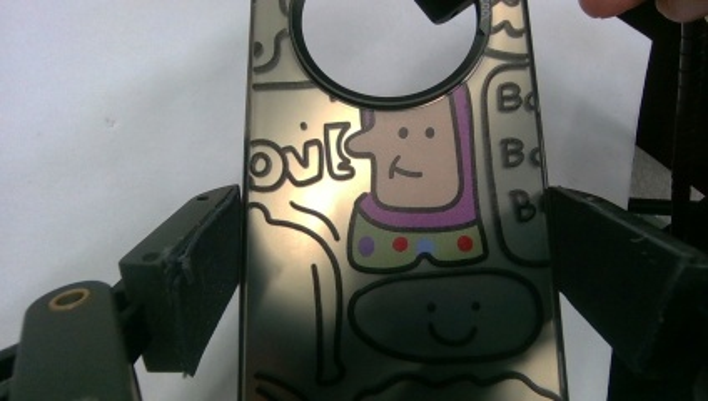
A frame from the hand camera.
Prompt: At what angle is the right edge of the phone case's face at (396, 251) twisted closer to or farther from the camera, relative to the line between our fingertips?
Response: Closer by 1°

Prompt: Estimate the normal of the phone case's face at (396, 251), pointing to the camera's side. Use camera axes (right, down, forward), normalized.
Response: x=-0.02, y=-0.14, z=-0.99

